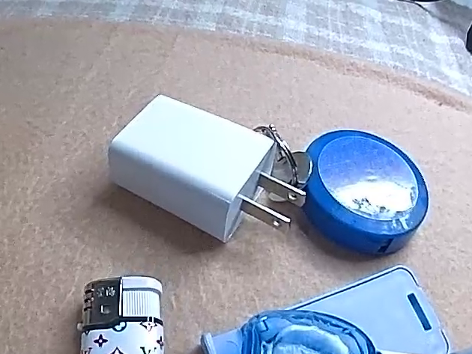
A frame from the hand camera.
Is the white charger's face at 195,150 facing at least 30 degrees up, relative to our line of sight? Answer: yes
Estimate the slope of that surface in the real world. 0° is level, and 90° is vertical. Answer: 2 degrees
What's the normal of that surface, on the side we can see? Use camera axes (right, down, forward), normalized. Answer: x=0.07, y=-0.65, z=-0.76
